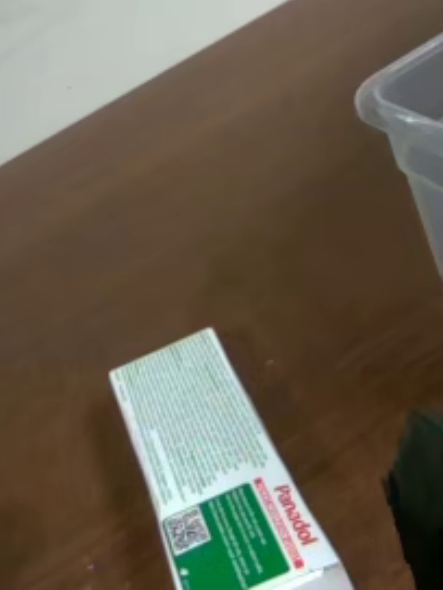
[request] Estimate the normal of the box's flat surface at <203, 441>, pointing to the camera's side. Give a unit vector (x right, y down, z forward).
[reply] [-0.28, -0.75, -0.60]
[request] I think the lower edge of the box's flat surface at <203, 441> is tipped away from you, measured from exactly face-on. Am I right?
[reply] no
